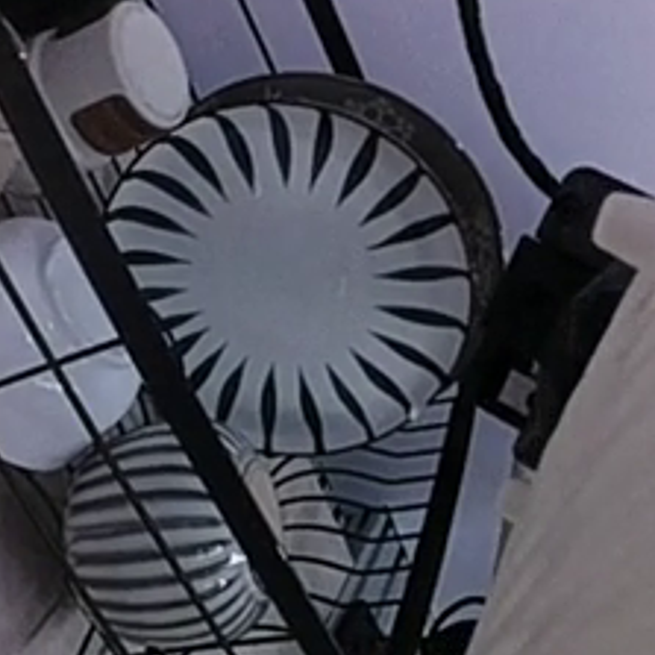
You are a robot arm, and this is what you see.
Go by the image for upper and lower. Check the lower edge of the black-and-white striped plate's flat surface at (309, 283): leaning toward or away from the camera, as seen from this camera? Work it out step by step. Normal (right, down, forward): (-0.18, 0.41, -0.89)
Result: away from the camera
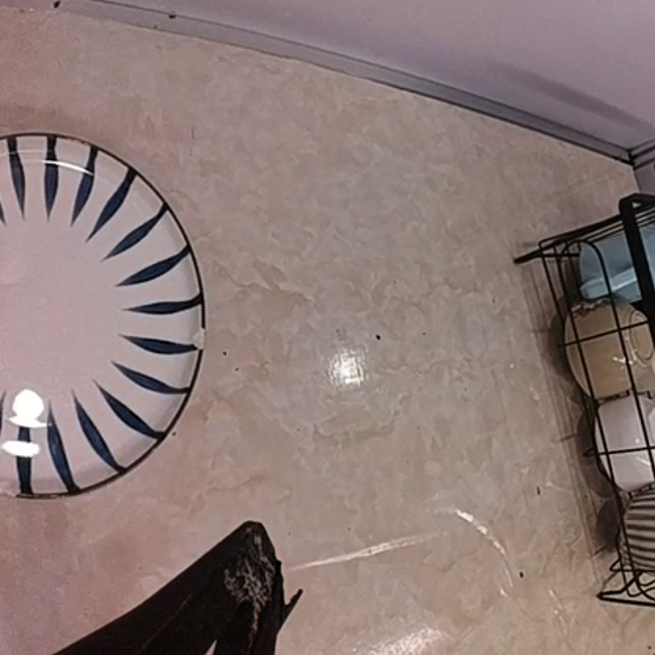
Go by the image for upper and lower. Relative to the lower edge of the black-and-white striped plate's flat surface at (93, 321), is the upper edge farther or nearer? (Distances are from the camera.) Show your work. Normal (right, down, forward): (0.50, -0.21, -0.84)
Result: farther
